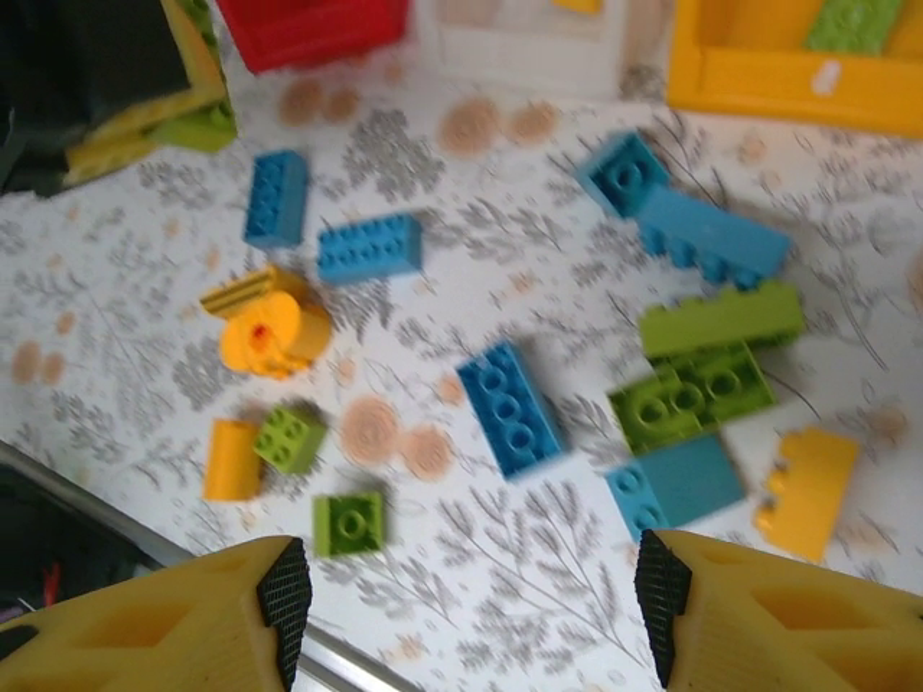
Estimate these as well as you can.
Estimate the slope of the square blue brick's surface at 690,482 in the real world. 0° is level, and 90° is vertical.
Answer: 43 degrees
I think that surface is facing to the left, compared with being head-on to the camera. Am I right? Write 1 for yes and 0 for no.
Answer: 0
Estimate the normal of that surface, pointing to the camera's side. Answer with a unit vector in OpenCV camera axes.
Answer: (0.29, -0.45, -0.85)
